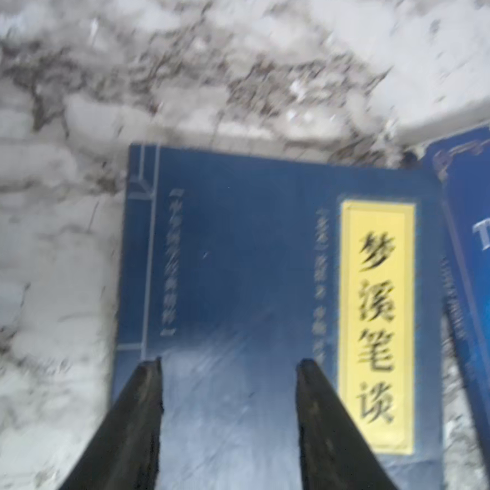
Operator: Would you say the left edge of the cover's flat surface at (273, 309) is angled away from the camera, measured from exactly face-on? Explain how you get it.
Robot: Normal (right, down, forward): x=0.25, y=0.05, z=-0.97
Result: No
